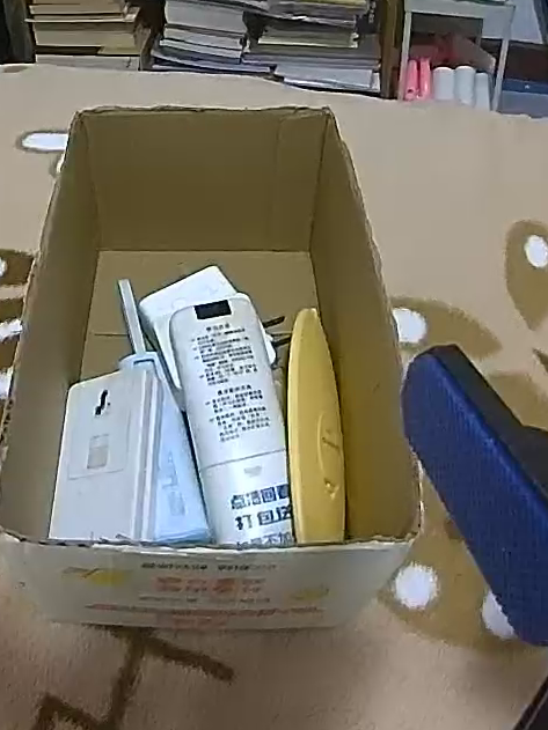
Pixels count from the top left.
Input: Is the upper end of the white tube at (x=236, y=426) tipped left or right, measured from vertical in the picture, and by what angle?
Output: 12 degrees left
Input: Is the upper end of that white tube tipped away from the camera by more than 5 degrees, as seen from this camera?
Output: yes
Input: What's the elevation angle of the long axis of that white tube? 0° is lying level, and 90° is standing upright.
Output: 15 degrees
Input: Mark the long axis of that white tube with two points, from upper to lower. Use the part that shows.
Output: (x=209, y=300) and (x=262, y=551)
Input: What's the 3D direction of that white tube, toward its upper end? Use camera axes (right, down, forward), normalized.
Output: (-0.24, -0.91, 0.33)
